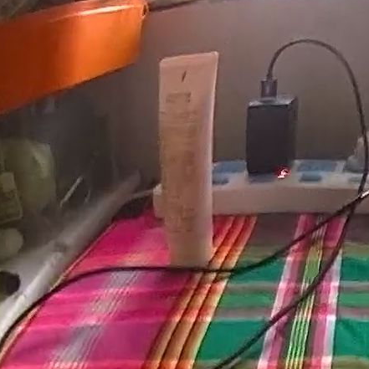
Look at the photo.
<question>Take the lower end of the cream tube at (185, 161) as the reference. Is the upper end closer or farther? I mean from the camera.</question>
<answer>Closer.</answer>
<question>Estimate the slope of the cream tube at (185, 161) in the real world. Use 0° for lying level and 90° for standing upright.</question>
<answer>84 deg.</answer>
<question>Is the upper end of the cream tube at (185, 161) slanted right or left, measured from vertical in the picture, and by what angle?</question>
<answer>Right by 1 deg.</answer>
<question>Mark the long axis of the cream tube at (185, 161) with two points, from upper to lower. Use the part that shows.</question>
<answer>(191, 54) and (188, 269)</answer>
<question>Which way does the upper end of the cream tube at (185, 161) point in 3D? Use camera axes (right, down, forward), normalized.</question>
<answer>(-0.07, -0.97, -0.22)</answer>
